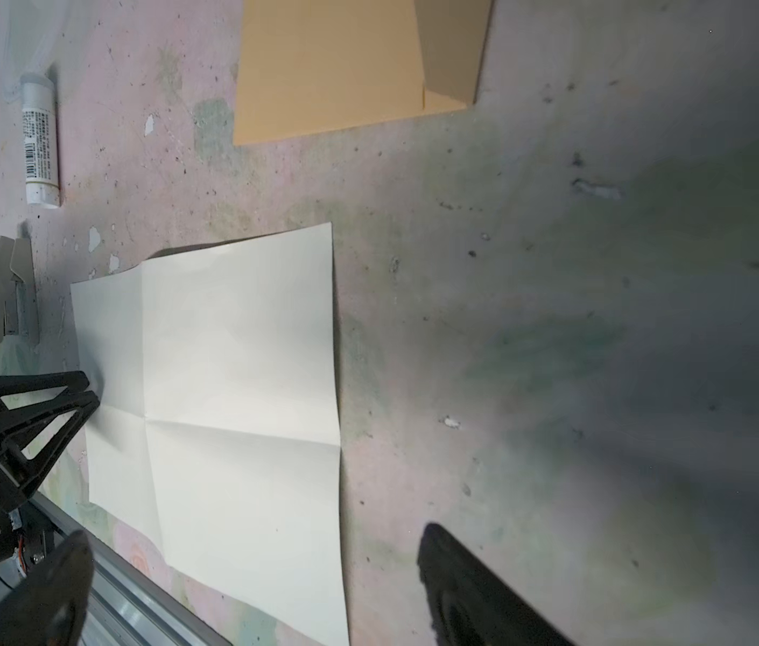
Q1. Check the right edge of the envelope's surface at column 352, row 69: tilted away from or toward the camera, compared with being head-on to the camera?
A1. toward

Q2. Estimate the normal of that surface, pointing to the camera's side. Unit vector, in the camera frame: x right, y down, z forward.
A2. x=-0.35, y=0.05, z=-0.94

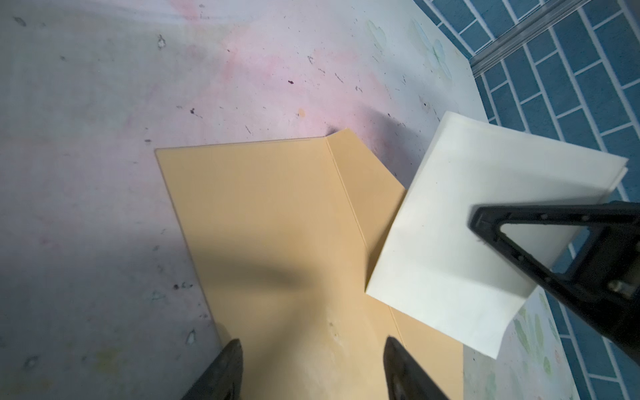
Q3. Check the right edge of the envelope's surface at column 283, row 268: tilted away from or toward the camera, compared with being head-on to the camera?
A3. away

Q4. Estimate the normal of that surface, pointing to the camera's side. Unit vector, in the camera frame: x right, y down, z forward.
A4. x=0.58, y=-0.33, z=-0.74

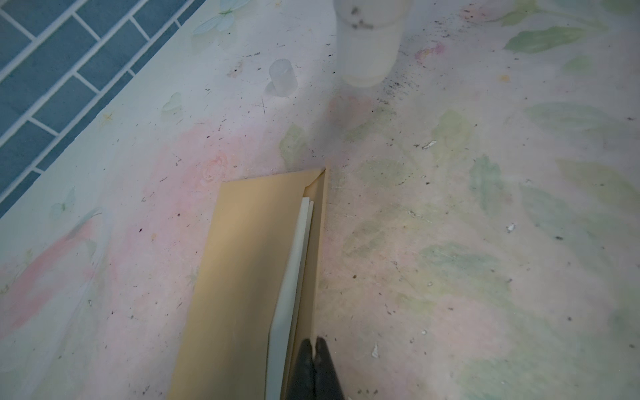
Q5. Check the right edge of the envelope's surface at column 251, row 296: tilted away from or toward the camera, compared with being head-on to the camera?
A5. toward

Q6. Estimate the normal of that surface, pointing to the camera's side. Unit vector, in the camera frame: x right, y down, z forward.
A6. x=-0.32, y=-0.45, z=-0.83

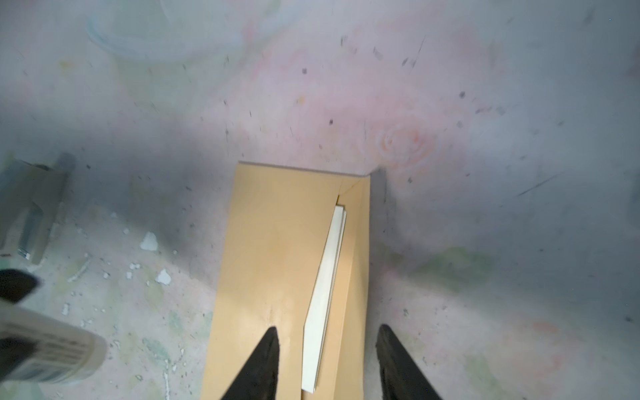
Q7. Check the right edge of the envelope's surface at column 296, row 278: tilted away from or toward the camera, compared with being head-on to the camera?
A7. toward

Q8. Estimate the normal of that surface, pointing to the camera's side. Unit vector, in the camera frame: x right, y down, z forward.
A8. x=-0.26, y=-0.11, z=-0.96

